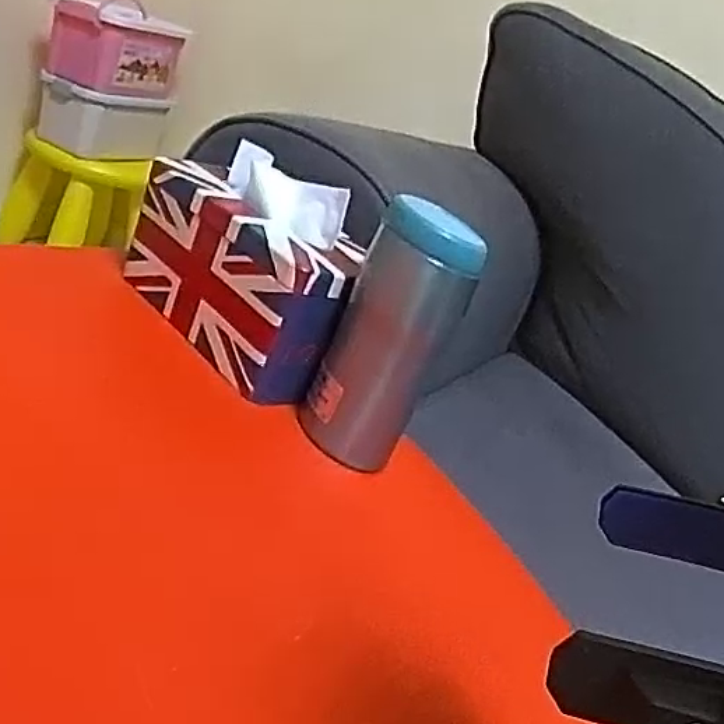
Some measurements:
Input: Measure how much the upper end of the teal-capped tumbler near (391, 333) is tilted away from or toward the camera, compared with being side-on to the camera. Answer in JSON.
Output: {"direction": "toward", "degrees": 17}
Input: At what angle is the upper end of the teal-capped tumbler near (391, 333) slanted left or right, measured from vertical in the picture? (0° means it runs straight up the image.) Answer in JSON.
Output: {"direction": "right", "degrees": 25}
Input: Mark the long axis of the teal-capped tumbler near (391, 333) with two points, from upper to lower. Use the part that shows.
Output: (444, 207) and (330, 455)
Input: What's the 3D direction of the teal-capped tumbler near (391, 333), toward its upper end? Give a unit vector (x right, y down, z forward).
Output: [0.44, -0.83, -0.34]
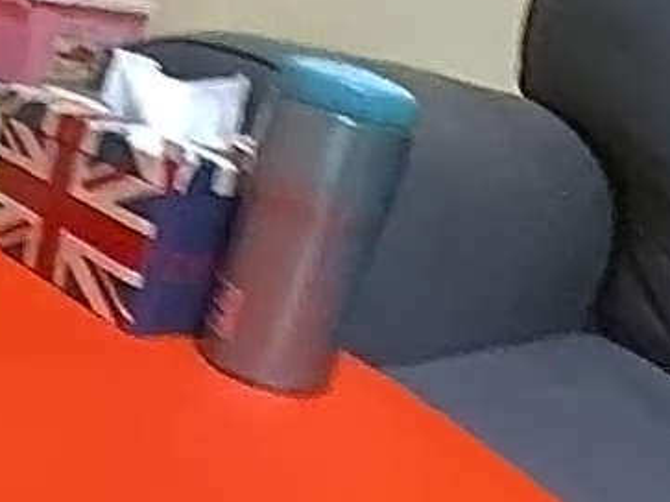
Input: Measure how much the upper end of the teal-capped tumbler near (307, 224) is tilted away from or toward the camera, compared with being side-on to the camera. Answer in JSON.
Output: {"direction": "toward", "degrees": 12}
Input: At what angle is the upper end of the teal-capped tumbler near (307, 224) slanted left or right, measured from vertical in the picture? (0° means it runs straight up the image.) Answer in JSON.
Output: {"direction": "right", "degrees": 16}
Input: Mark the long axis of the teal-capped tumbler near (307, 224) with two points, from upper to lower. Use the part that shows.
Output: (351, 63) and (261, 386)
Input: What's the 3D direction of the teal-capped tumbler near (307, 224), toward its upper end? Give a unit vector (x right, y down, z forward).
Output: [0.28, -0.93, -0.23]
